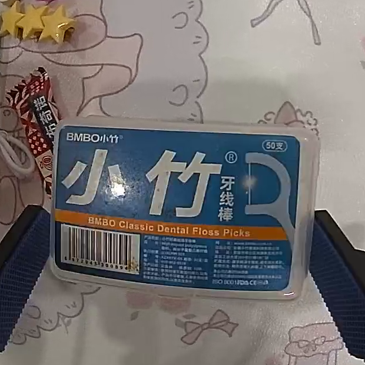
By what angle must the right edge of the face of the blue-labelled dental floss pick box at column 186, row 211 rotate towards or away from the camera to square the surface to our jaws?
Turn it 8 degrees away from the camera.
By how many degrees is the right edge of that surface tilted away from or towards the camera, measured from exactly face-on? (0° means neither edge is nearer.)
6 degrees towards.
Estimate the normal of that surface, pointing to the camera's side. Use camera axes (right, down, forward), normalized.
x=-0.12, y=0.06, z=-0.99
